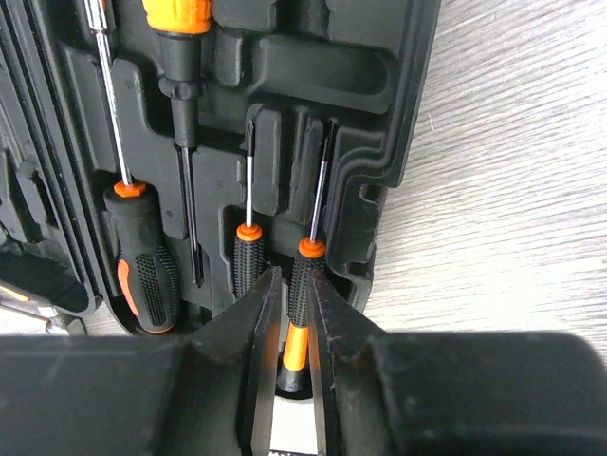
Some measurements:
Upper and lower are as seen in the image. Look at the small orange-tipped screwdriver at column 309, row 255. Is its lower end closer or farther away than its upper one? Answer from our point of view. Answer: farther away
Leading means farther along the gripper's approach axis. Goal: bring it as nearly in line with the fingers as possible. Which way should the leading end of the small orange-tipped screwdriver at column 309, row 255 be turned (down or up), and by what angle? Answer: turn it down by 73 deg
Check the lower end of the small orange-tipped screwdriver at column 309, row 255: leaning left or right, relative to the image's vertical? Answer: left
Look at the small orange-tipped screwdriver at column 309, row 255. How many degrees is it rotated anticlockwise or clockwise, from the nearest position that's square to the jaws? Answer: clockwise by 7 deg
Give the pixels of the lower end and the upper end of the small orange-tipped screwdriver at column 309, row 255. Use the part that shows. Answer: column 286, row 392 and column 331, row 122
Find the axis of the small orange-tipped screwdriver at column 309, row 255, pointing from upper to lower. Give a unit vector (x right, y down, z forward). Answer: [-0.12, 0.84, 0.53]
